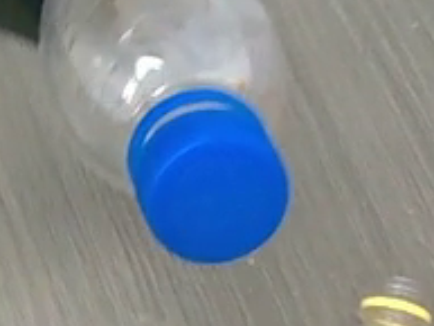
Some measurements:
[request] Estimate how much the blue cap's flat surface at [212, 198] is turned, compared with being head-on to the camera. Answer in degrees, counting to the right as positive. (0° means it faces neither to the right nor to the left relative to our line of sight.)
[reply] 13
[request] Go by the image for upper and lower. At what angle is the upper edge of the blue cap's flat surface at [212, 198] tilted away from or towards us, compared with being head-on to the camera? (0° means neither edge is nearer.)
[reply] Towards by 20°.
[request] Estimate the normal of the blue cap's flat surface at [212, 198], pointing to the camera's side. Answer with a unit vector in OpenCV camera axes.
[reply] [0.22, 0.30, -0.93]
